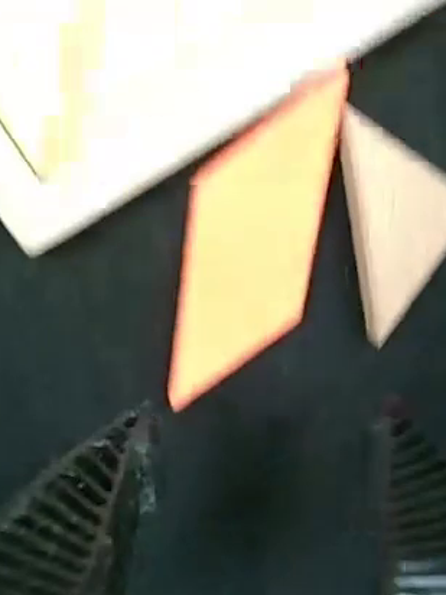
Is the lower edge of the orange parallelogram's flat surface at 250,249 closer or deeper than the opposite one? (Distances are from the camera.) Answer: deeper
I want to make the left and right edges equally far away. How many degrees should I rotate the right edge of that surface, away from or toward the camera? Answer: turn it 11° toward the camera
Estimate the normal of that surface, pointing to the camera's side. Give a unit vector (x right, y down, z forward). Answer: x=0.15, y=0.32, z=-0.93
